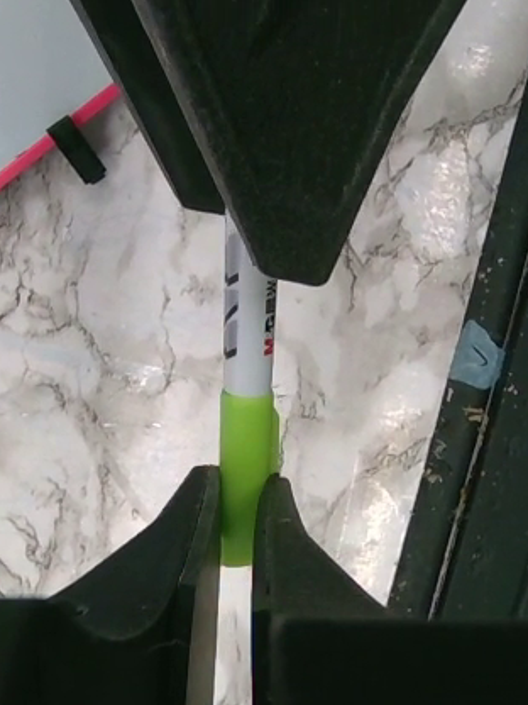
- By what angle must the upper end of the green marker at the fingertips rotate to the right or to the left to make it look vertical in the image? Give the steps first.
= Ends: upper column 252, row 216; lower column 242, row 565
Result: Turn it 2 degrees to the left
